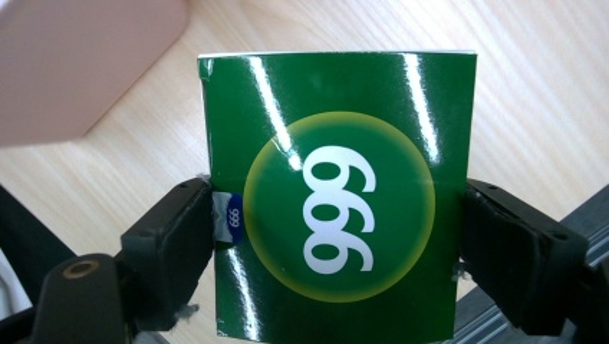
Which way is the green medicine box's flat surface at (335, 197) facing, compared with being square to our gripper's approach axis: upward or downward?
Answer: Upward
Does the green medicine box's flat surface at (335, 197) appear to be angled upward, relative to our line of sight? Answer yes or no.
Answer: No
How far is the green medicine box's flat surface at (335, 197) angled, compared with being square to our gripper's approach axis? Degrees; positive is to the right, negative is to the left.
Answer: -4
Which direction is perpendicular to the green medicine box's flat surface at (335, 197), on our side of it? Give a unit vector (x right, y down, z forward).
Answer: [-0.07, 0.17, -0.98]
